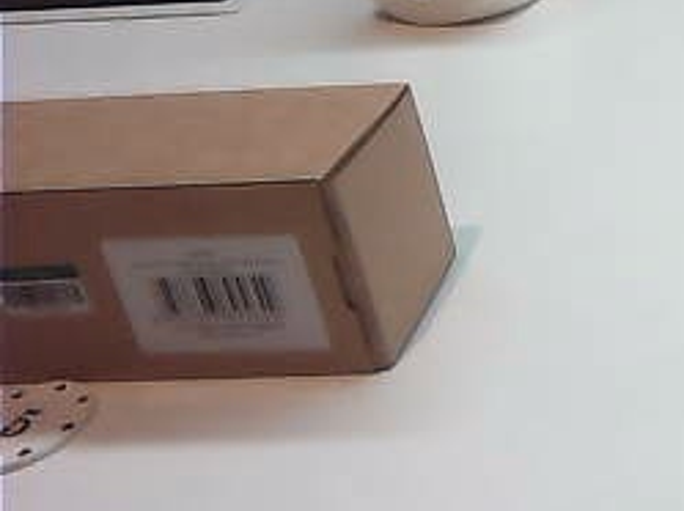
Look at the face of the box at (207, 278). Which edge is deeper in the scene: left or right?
Left.
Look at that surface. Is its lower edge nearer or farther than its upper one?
Farther.
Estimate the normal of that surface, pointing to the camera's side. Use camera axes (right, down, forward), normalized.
[-0.39, 0.51, -0.76]
